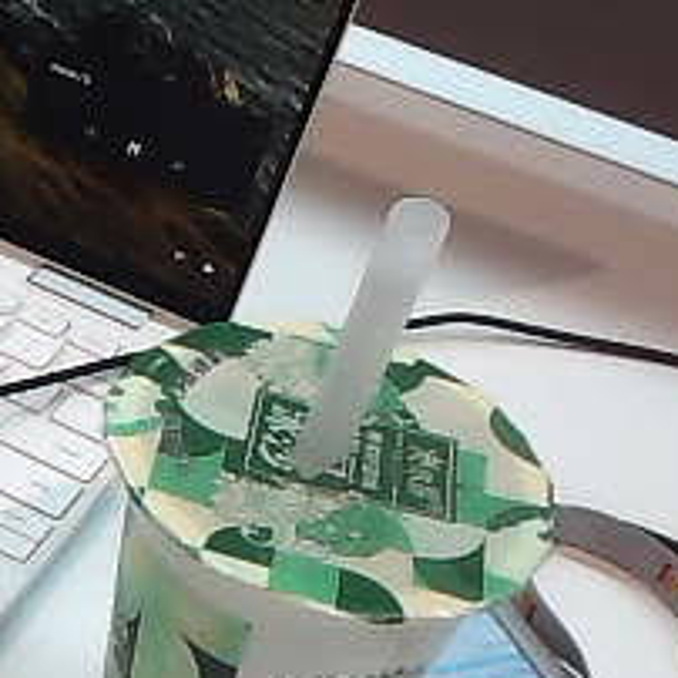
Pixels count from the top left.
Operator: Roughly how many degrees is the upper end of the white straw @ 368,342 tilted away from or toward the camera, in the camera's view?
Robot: 44° toward the camera.
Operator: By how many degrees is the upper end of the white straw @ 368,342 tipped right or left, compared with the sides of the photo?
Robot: 22° right.
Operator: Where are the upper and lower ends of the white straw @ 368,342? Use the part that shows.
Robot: 427,198 and 311,481
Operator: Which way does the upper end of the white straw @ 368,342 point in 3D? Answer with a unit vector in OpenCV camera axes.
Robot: [0.25, -0.68, -0.69]
